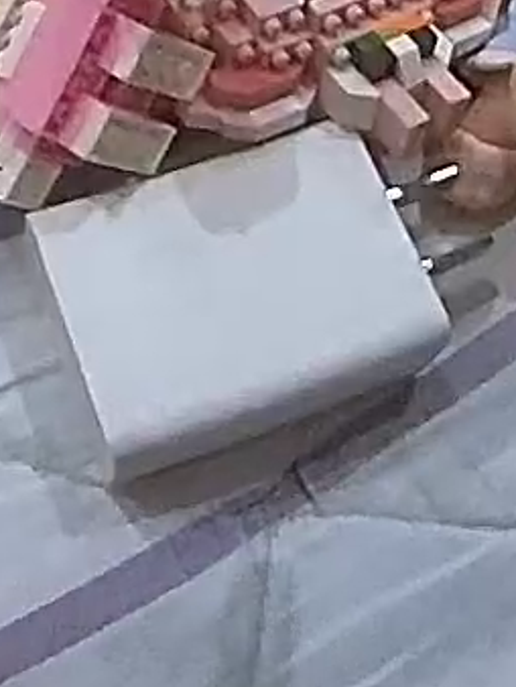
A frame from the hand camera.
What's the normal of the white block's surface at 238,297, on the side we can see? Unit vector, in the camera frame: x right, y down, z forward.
[0.14, -0.26, -0.95]
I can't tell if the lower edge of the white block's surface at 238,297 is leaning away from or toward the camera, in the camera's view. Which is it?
Toward.
